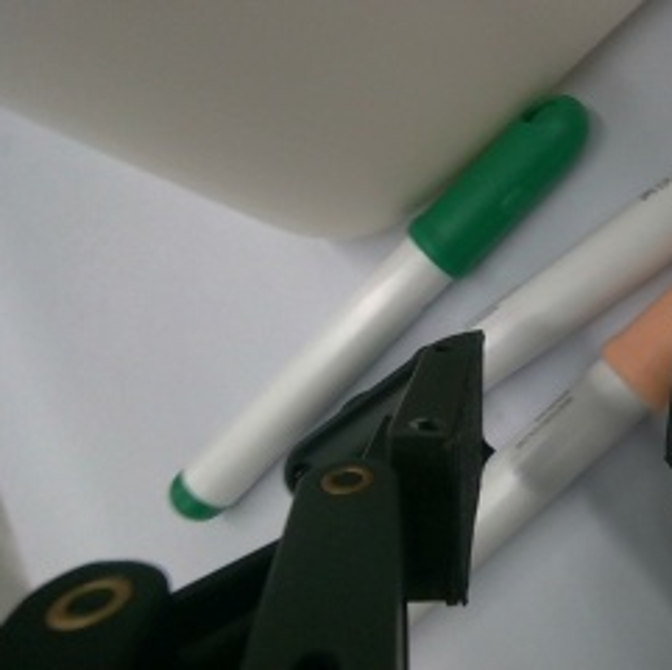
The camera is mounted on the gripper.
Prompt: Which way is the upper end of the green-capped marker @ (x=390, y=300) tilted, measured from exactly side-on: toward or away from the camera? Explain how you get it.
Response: Ends: upper (x=579, y=105); lower (x=183, y=515)
Axis, lower to upper (right, down, forward): [0.64, -0.70, -0.33]
Result: Toward.

